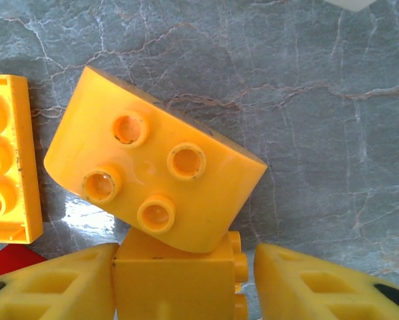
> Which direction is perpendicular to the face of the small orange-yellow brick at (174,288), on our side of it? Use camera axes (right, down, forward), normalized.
x=0.00, y=0.17, z=-0.99
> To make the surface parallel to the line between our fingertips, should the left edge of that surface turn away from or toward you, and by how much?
Turn it toward me by 2 deg
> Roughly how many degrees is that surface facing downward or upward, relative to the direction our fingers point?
Up by 17 deg
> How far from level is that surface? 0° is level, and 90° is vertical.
2 deg
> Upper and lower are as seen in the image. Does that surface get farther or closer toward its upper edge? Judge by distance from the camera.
Closer
